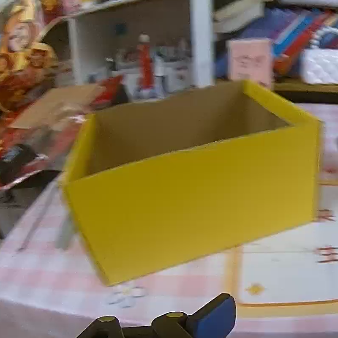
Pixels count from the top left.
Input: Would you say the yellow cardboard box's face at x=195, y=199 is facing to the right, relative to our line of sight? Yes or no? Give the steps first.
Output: Normal (right, down, forward): [0.14, 0.43, -0.89]
Result: yes
